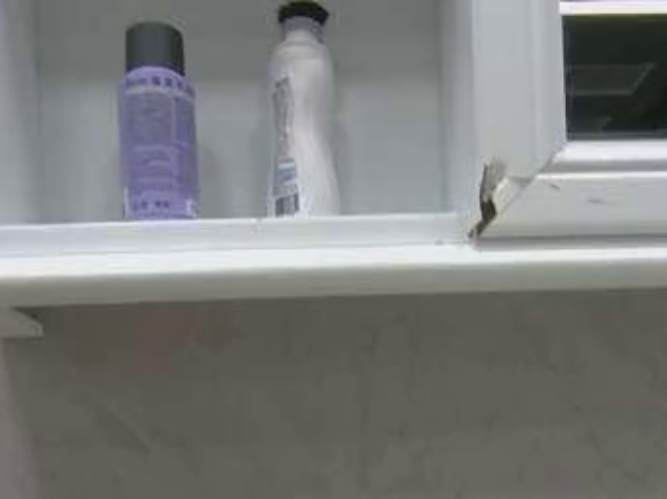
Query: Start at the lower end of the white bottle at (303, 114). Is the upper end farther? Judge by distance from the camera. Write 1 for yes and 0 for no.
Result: 1
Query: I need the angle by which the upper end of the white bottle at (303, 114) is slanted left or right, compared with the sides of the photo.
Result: 1° left.
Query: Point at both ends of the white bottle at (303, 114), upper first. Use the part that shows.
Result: (301, 2) and (304, 215)
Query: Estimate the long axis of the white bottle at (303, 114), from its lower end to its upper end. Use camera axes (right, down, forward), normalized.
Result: x=-0.01, y=-0.95, z=0.30
